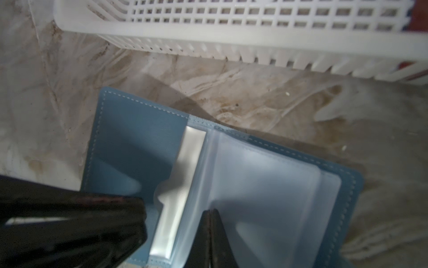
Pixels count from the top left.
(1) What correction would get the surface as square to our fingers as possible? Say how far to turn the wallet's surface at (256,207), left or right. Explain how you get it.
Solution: Normal (right, down, forward): x=-0.31, y=-0.05, z=-0.95
Fingers: x=-0.03, y=-0.46, z=0.89
Result: Turn it 23 degrees right.
